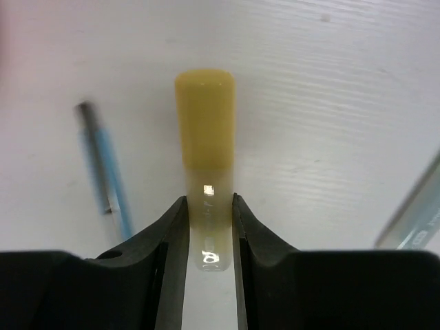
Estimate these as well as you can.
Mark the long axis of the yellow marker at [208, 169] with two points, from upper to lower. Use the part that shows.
[204, 69] and [213, 270]

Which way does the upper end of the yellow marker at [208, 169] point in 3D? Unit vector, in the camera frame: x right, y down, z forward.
x=-0.01, y=-0.84, z=-0.55

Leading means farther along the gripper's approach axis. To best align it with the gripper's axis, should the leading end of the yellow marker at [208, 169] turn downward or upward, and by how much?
Turn it down by 74°.

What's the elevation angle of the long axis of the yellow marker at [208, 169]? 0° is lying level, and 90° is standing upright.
10°.

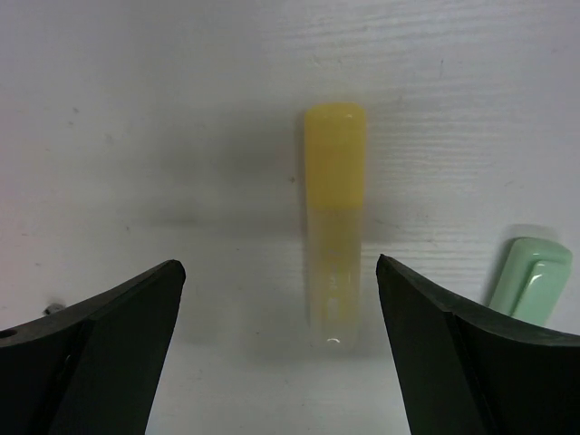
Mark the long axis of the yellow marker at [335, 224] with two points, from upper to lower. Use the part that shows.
[337, 102] and [332, 345]

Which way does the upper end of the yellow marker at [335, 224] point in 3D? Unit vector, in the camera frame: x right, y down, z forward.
x=-0.03, y=-0.92, z=-0.40

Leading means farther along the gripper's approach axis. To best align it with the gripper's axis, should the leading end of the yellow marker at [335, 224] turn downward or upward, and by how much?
Turn it down by 64°.

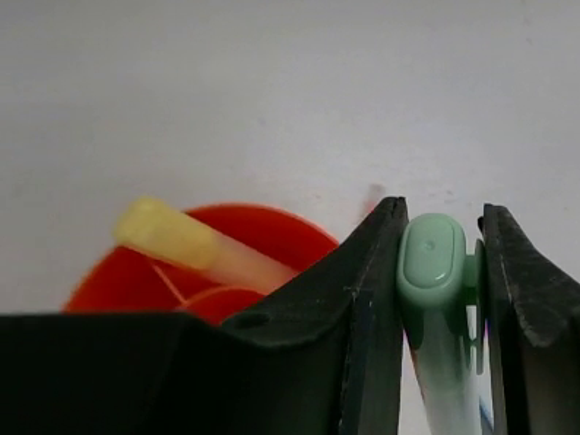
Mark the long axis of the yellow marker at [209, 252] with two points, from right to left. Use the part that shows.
[289, 286] and [121, 216]

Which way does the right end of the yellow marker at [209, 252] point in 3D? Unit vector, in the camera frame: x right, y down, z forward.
x=0.65, y=0.38, z=0.66

